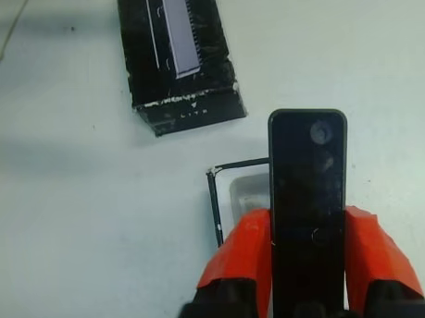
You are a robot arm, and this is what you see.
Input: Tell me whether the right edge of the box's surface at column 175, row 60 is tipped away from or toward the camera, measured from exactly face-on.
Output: toward
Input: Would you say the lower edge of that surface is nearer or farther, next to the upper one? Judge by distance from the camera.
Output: nearer
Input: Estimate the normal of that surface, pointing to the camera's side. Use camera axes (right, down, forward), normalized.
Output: [-0.31, -0.41, -0.86]
